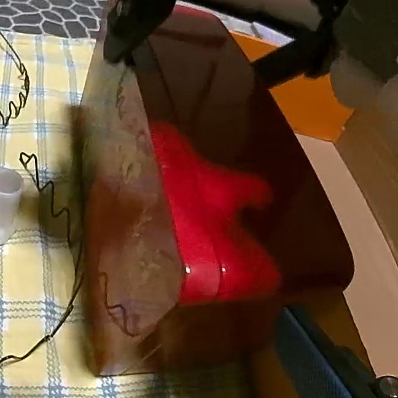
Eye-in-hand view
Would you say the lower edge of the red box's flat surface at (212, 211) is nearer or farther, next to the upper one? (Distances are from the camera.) Nearer
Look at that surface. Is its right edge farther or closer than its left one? Farther
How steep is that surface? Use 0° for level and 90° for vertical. 2°
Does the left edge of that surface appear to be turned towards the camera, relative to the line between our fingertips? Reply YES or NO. YES
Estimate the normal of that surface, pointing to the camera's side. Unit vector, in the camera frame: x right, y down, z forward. [0.40, -0.59, -0.70]
